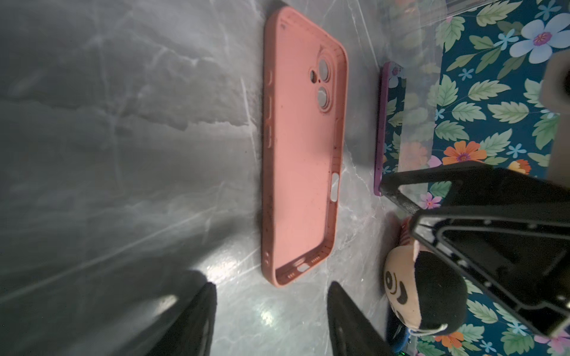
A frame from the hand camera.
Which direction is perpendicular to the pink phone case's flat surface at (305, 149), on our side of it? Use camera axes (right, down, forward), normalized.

x=0.73, y=0.11, z=-0.68

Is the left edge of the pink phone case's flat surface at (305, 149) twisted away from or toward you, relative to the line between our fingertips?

toward

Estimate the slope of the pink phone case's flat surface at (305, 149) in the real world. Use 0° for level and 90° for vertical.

1°

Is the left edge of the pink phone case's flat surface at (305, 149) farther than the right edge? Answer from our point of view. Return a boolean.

false

